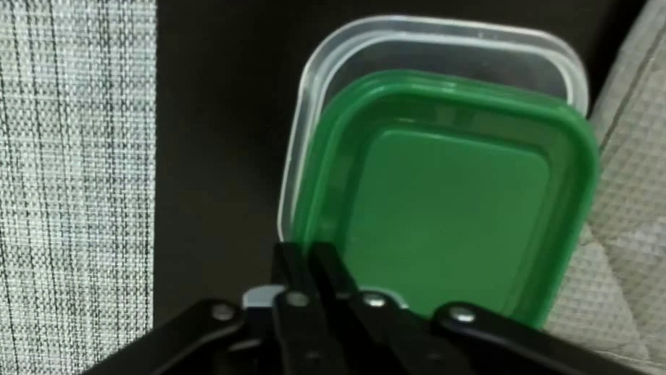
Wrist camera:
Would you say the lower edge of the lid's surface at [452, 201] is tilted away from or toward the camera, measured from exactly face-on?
away

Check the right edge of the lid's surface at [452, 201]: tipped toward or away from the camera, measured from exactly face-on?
away

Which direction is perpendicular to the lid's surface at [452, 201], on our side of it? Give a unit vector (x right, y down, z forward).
x=0.22, y=0.27, z=-0.94

